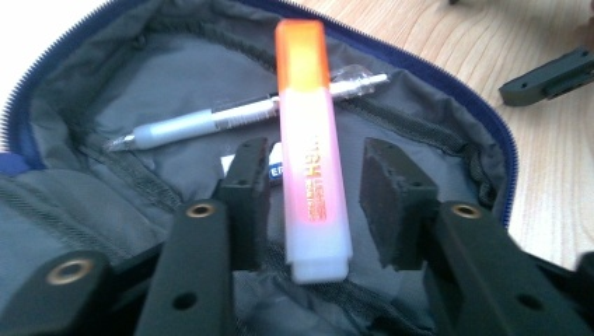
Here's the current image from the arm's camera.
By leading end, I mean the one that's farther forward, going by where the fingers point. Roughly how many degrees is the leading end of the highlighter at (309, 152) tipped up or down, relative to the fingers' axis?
50° up
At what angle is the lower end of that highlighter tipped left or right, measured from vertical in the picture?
4° right
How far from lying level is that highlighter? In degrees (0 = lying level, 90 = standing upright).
4°
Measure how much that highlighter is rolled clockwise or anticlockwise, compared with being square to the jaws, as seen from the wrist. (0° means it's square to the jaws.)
4° anticlockwise
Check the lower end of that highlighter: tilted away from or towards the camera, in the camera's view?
towards
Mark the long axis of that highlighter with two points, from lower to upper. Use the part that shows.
(318, 282) and (299, 18)
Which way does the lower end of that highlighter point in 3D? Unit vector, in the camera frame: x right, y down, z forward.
x=0.05, y=0.93, z=-0.36
